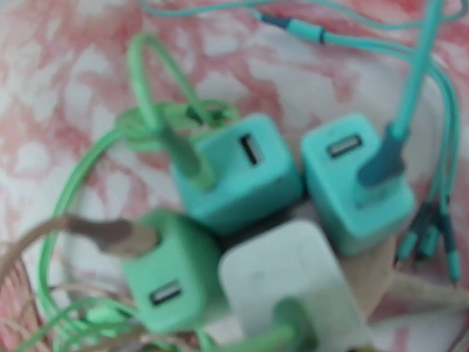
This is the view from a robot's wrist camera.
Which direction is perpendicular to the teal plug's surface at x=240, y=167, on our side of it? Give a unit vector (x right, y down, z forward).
[-0.23, -0.33, -0.92]
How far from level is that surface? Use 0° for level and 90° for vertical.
1°.
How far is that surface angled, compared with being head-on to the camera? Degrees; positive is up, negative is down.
21
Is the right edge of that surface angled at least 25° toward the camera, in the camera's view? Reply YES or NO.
NO
